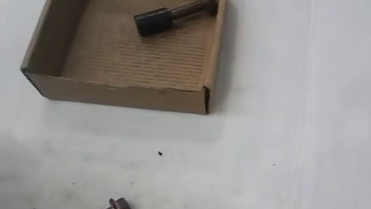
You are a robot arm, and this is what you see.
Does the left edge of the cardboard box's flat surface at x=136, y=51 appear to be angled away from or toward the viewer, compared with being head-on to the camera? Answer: Away
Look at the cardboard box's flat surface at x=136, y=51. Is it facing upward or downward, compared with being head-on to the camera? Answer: Up
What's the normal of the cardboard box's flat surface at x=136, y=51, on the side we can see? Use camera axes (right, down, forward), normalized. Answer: x=-0.10, y=-0.55, z=-0.83
